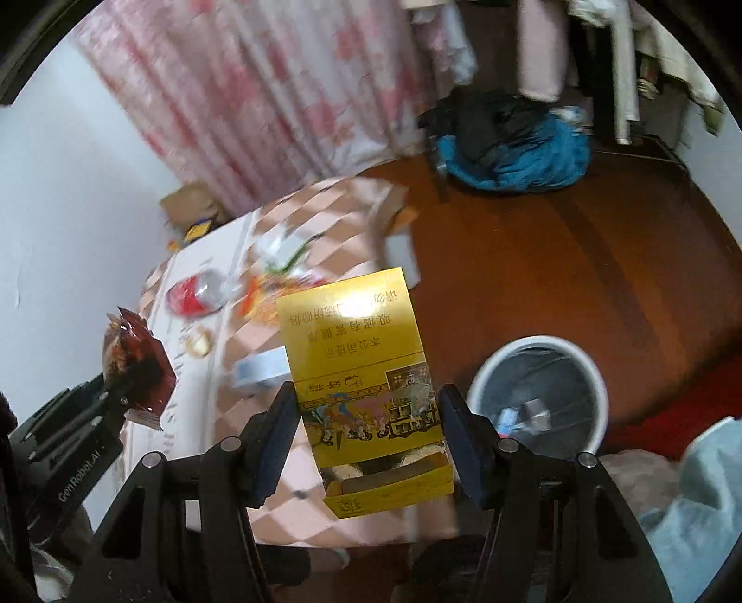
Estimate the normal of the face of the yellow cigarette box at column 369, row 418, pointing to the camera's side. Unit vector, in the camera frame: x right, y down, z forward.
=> x=0.01, y=-0.24, z=-0.97
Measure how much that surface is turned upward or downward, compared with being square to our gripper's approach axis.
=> Up by 26°
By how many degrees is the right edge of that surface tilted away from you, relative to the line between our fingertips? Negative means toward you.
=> 0
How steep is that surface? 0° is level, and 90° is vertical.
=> 22°
